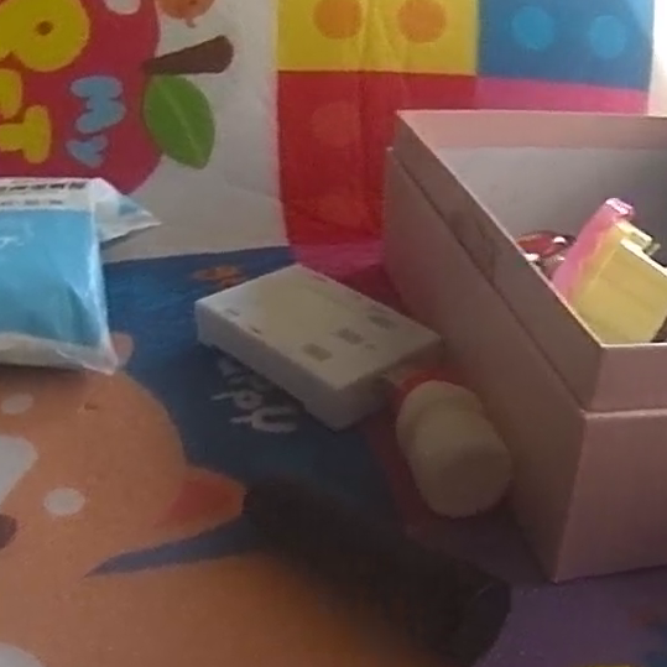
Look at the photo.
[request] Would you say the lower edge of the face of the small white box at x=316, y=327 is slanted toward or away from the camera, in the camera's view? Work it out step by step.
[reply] Normal (right, down, forward): [-0.02, -0.85, -0.52]
Result: toward
